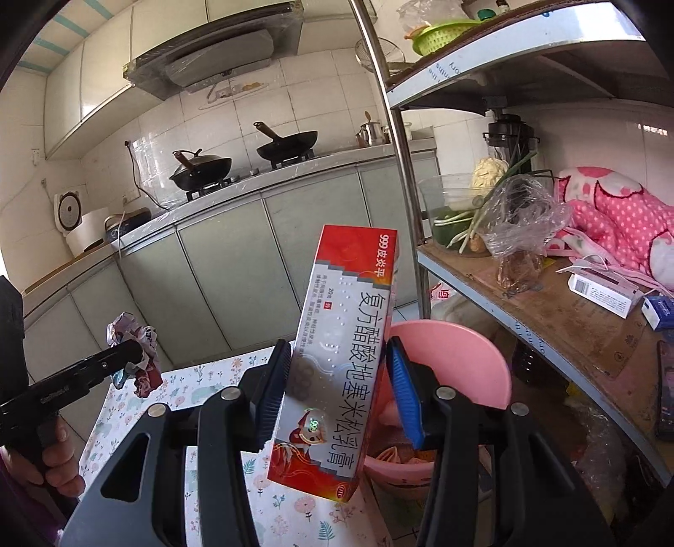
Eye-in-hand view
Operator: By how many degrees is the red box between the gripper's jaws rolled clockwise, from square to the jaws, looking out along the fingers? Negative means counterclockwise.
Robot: 14
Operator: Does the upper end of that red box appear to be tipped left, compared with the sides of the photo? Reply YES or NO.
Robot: NO
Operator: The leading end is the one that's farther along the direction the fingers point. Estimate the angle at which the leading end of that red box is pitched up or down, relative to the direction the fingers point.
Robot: up by 52 degrees
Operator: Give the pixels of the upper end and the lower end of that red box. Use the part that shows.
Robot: (362, 223) and (306, 497)
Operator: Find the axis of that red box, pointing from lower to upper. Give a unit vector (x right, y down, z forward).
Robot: [0.19, -0.90, 0.39]
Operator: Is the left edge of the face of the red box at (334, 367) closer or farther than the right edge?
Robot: farther
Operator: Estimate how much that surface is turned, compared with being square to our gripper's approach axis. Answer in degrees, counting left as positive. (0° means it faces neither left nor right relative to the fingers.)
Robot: 10
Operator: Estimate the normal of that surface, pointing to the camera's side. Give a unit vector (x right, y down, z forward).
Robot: [-0.13, -0.42, -0.90]
